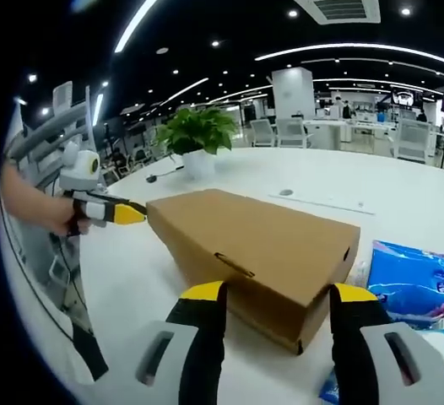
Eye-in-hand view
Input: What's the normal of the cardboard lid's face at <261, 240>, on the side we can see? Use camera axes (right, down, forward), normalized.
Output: (-0.08, -0.95, -0.30)
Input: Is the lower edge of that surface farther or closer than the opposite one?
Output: closer
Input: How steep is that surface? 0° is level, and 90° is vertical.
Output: 13°
